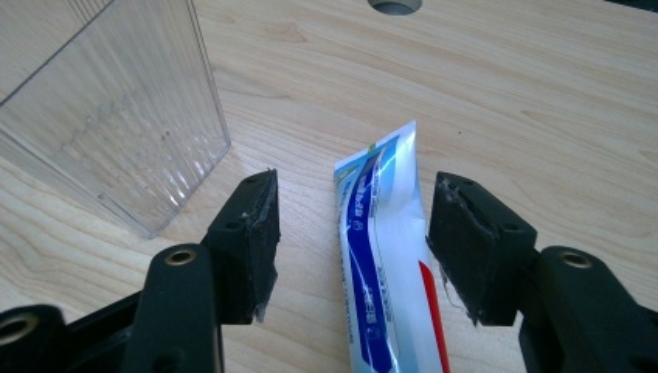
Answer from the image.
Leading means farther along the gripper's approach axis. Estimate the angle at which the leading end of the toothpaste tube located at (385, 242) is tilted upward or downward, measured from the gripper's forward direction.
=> up by 39°
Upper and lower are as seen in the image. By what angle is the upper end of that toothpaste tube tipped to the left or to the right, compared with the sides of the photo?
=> left by 7°
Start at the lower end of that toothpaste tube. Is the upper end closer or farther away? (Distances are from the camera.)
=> farther away
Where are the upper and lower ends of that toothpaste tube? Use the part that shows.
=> (371, 127) and (400, 372)
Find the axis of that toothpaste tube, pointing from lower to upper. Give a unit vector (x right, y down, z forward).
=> [-0.02, -0.84, 0.55]
